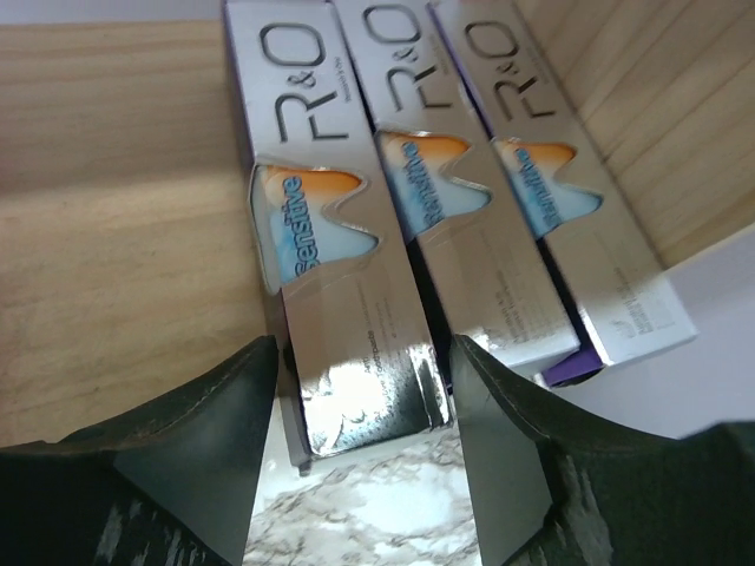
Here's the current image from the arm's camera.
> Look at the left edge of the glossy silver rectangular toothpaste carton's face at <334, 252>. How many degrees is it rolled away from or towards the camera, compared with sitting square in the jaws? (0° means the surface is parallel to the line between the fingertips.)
13 degrees towards.
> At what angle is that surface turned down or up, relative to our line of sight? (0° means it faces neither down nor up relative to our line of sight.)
26 degrees up.
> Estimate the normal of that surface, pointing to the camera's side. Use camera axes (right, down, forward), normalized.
(0.21, -0.38, -0.90)
